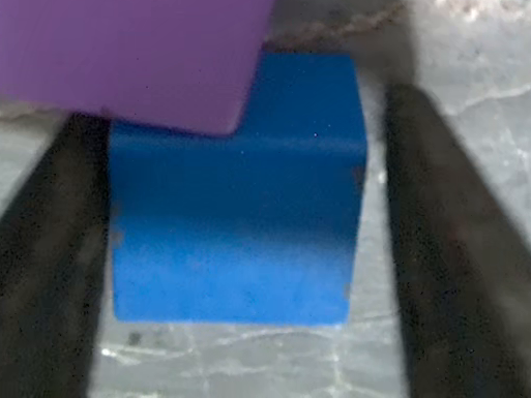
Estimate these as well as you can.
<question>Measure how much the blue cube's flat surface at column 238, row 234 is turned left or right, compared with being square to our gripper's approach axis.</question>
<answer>1 degree left</answer>
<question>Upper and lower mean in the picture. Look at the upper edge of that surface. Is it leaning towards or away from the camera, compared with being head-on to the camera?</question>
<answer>towards</answer>
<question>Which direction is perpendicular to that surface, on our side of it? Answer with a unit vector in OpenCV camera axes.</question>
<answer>(0.01, 0.76, -0.65)</answer>
